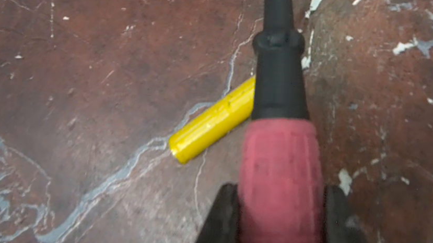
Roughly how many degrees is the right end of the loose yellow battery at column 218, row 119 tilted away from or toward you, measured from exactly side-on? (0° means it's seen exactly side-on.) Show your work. Ends: right column 260, row 86; left column 173, row 156
Axis, left to right (right, down, forward): [0.79, -0.57, -0.23]
Result: 13° toward
